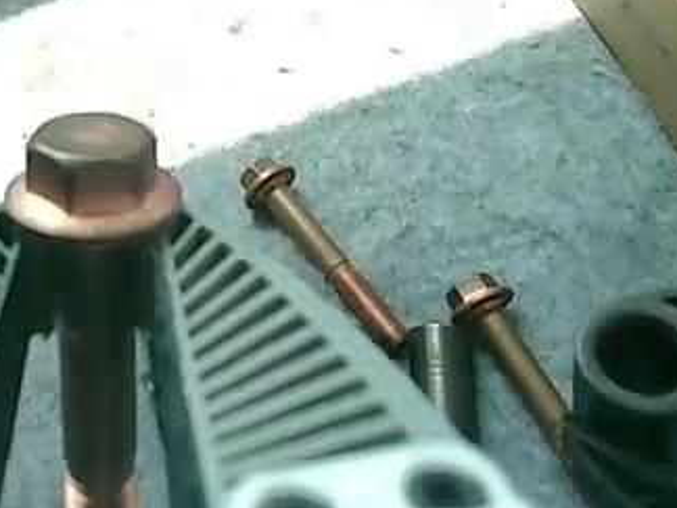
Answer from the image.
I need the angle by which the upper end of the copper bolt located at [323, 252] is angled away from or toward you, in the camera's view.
away by 18°
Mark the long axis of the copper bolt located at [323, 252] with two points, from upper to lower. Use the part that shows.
[249, 165] and [401, 345]
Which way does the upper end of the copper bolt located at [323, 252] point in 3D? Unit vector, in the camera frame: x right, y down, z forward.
x=-0.62, y=-0.73, z=0.30
